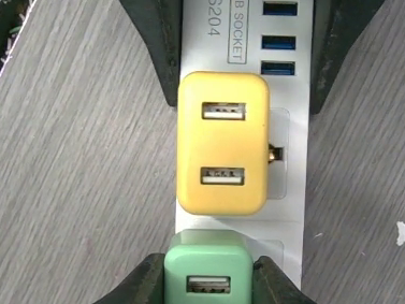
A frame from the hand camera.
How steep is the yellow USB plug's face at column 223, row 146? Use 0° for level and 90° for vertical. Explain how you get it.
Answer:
Normal (right, down, forward): (0.00, -0.06, -1.00)
Up: (-0.04, -0.06, -1.00)
Result: 2 degrees
